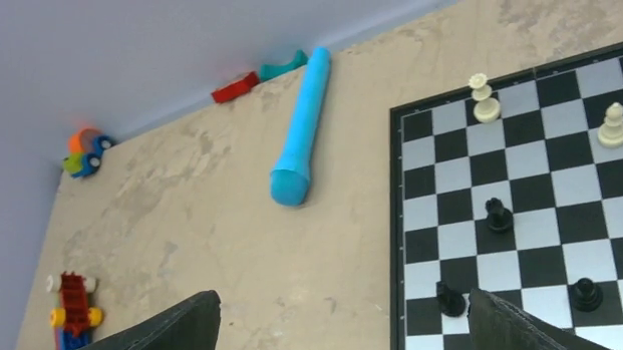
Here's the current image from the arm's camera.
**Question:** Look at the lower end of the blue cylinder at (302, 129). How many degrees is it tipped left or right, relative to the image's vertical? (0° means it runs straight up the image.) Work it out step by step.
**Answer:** Ends: lower (284, 205); upper (323, 48)
Result: Left by 14 deg.

